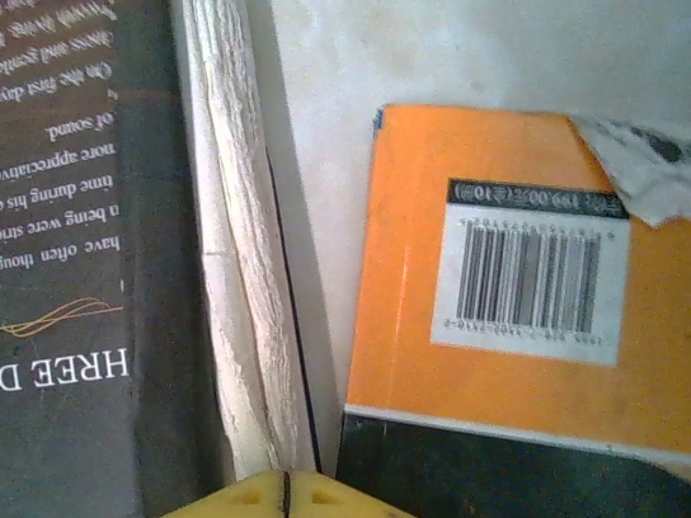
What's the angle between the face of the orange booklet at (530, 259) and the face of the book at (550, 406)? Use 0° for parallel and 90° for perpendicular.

0 degrees.

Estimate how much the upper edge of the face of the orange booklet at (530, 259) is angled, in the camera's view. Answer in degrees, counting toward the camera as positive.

-9

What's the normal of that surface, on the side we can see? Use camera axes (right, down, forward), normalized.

[-0.03, -0.16, -0.99]

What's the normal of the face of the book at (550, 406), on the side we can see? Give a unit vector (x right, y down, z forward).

[-0.03, -0.16, -0.99]

